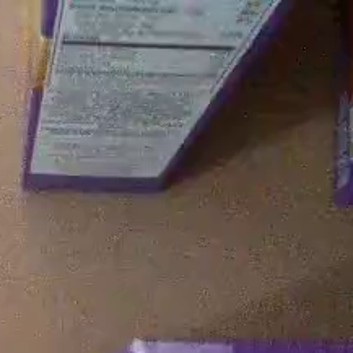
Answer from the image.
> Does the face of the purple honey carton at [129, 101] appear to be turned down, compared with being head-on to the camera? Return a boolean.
true
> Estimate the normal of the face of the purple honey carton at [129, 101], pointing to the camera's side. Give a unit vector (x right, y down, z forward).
(0.00, 0.97, -0.25)
